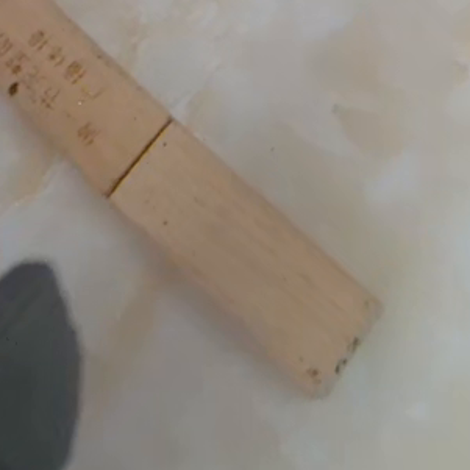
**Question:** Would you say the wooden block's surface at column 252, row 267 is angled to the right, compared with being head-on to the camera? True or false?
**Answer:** false

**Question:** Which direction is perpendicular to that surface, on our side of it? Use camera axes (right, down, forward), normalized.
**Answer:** x=-0.30, y=-0.12, z=-0.95

